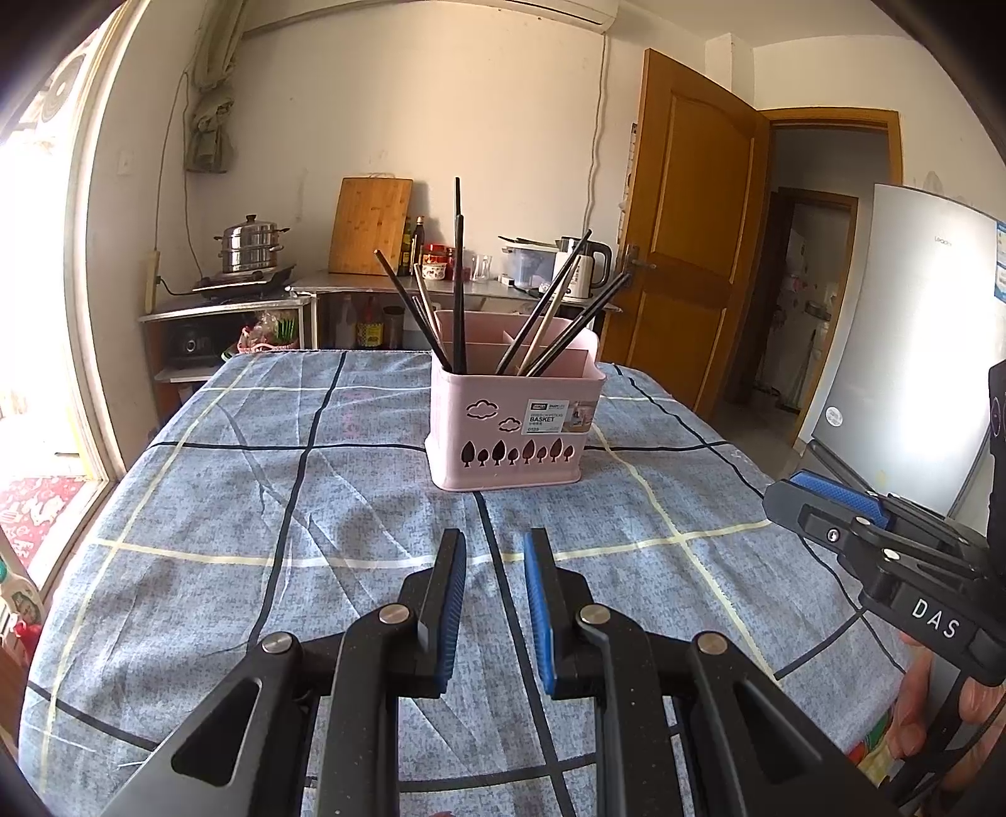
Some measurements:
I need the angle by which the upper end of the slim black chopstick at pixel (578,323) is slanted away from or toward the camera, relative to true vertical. 14° away.
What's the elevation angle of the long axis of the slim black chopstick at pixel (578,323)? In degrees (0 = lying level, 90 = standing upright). 56°.
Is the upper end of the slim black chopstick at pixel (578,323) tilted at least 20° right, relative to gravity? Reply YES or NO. YES
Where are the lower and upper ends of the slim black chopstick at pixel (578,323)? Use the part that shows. (528,377) and (629,270)
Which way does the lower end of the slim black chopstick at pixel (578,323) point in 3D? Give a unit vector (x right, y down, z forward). (-0.66, 0.71, 0.25)
